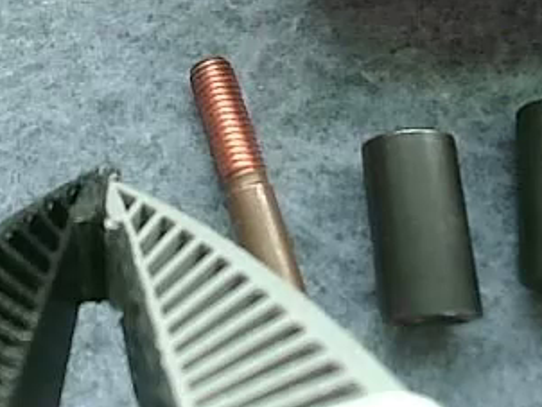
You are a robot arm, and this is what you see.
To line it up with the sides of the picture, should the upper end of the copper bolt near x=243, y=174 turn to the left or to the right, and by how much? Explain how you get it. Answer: Ends: upper x=203, y=60; lower x=285, y=295
Result: Turn it right by 19°
